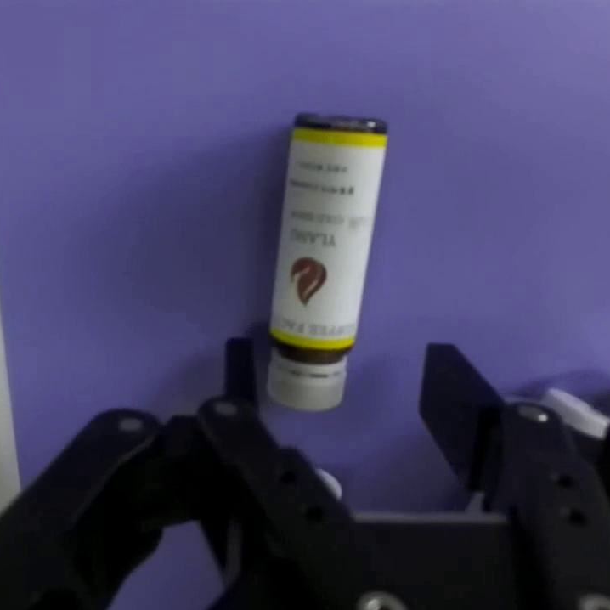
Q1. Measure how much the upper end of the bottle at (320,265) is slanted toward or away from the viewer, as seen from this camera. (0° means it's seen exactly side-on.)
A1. Toward by 13 degrees.

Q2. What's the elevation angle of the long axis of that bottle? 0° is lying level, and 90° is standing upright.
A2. 1 degree.

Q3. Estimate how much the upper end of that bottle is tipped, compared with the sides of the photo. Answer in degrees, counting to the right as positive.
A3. 7

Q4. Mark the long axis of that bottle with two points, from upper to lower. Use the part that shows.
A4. (338,115) and (303,409)

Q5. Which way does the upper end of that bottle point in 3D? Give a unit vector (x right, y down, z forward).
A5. x=0.11, y=-0.96, z=-0.27

